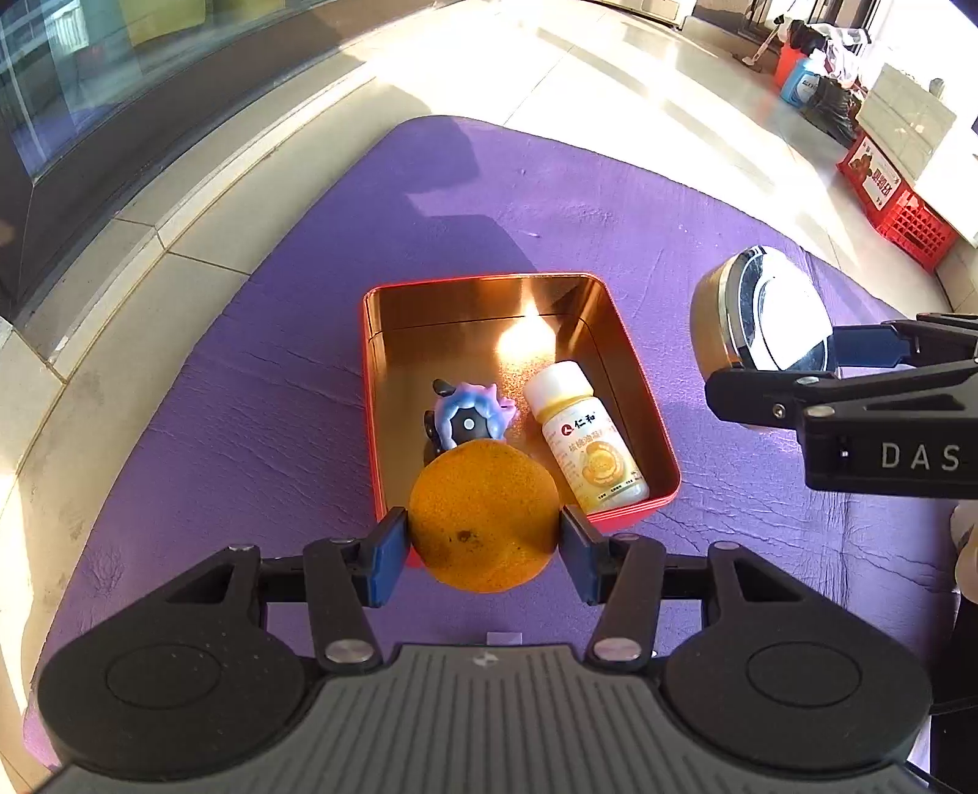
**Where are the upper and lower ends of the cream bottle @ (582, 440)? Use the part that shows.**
(546, 367) and (617, 514)

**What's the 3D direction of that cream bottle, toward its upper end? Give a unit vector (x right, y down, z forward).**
x=-0.36, y=-0.84, z=0.41

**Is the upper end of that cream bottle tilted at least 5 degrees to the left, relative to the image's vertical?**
Yes.

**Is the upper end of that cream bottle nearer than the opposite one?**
No.

